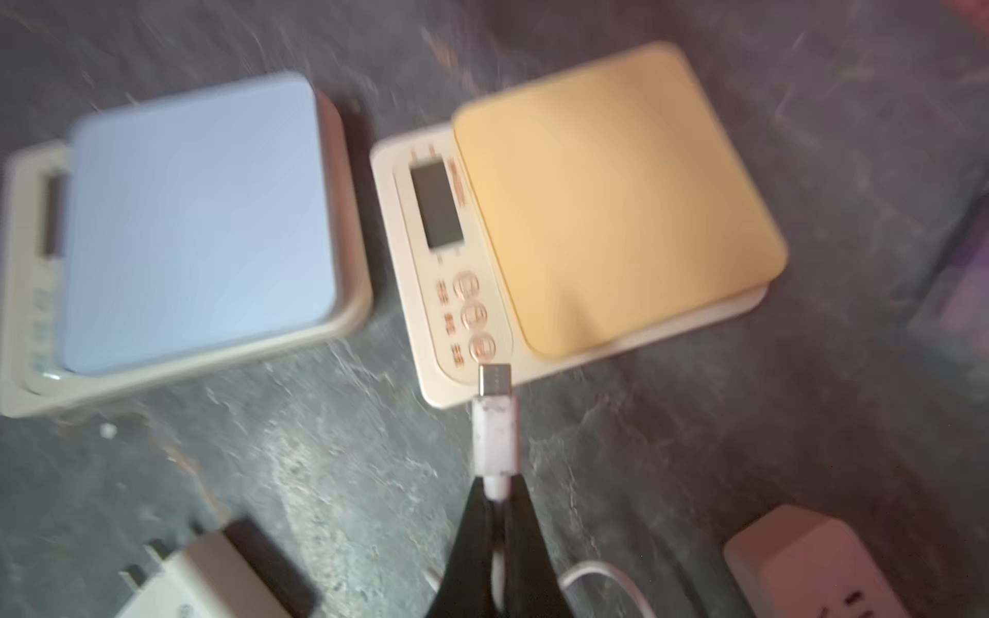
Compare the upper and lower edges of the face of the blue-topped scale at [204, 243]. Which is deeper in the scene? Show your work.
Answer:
Normal (right, down, forward): (0.00, -0.21, -0.98)
Result: Upper.
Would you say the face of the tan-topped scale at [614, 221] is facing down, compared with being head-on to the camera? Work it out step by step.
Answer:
Normal (right, down, forward): (-0.01, -0.22, -0.97)
Result: No.
